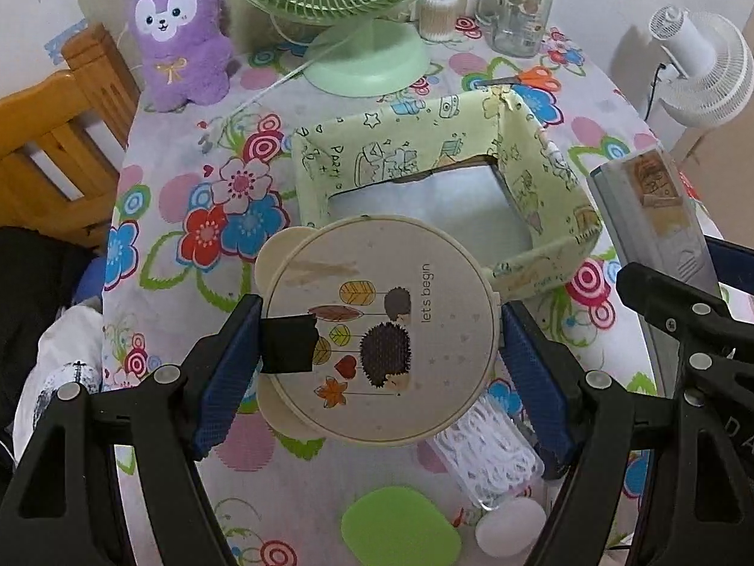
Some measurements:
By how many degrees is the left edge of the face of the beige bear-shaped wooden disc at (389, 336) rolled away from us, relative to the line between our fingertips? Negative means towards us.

2

